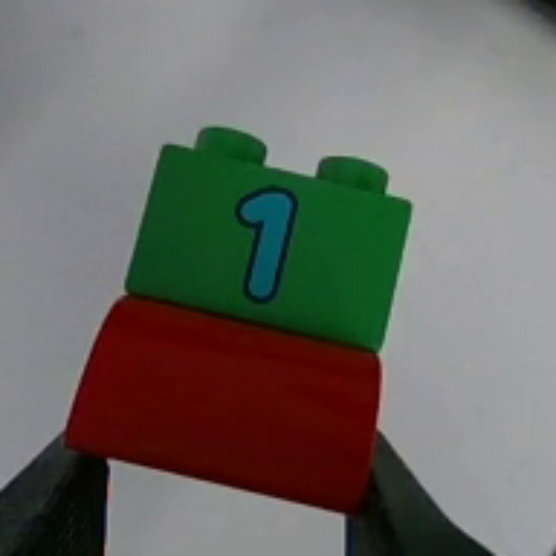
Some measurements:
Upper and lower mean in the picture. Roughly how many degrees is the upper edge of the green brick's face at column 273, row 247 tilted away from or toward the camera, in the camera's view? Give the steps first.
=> Normal (right, down, forward): x=0.06, y=-0.24, z=-0.97
Result: 15 deg away from the camera
